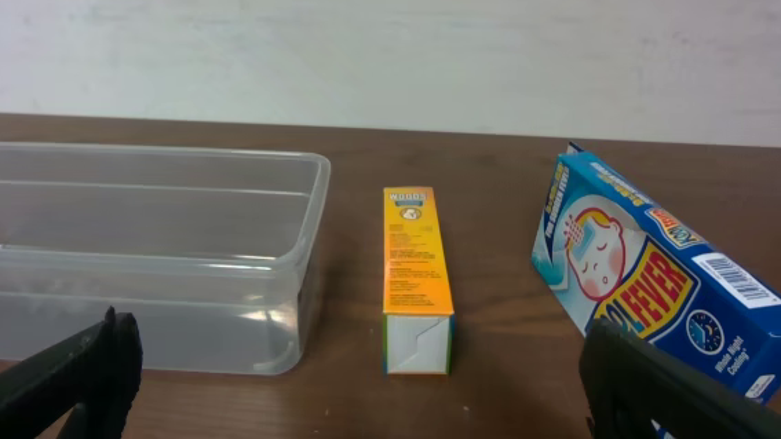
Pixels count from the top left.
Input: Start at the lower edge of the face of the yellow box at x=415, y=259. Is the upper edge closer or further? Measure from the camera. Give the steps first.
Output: Normal (right, down, forward): (0.02, -0.82, -0.57)
Result: Further
